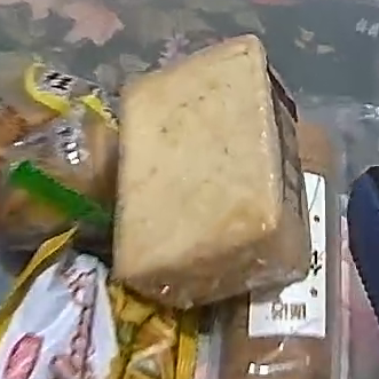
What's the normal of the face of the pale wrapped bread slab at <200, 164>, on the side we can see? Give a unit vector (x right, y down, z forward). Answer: x=-0.52, y=-0.38, z=-0.77
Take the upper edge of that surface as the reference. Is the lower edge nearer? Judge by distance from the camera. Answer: yes
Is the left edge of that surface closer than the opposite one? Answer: no
